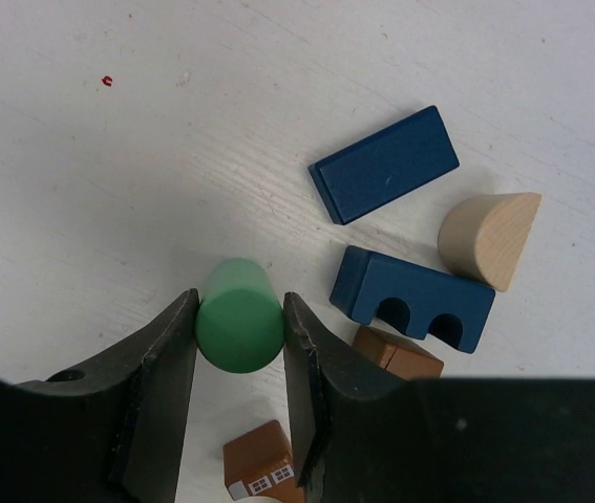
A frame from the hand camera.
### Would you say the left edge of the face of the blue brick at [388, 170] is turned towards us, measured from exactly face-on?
yes

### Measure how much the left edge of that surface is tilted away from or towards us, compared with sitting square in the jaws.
6 degrees towards us

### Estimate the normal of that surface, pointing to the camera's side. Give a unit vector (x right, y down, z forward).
[0.19, 0.10, -0.98]

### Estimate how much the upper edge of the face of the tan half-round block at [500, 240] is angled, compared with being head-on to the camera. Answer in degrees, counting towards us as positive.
5

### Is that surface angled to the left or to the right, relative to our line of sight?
to the right

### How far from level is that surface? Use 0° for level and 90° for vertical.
4 degrees

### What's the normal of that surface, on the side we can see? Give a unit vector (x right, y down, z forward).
[0.14, 0.10, -0.99]

